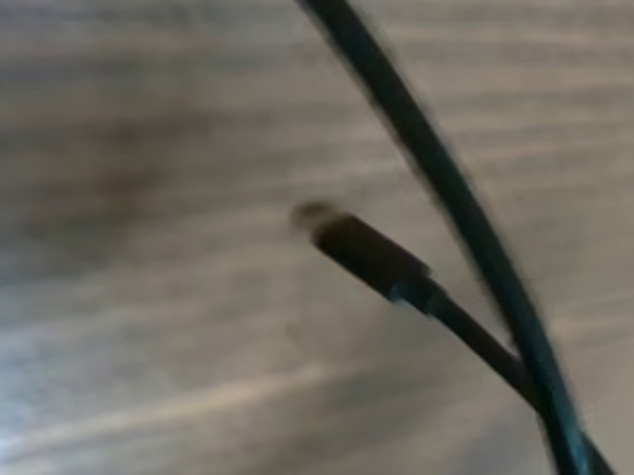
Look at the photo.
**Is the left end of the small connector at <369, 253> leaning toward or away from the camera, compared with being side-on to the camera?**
Toward

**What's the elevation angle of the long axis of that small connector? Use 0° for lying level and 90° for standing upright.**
5°

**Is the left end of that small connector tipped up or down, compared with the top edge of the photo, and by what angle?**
33° up

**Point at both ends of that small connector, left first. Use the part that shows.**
<297, 207> and <438, 298>

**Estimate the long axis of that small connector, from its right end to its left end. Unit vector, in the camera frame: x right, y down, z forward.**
[-0.65, -0.41, -0.65]

